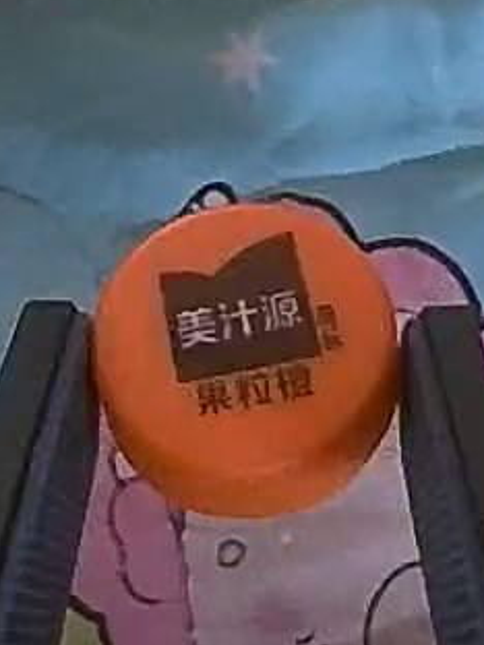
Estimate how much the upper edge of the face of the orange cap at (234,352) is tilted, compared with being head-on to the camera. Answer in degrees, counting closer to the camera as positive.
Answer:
-24
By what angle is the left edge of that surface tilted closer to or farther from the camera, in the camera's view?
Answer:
6° farther.
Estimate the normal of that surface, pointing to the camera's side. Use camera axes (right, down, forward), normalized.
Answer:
[-0.09, -0.42, -0.90]
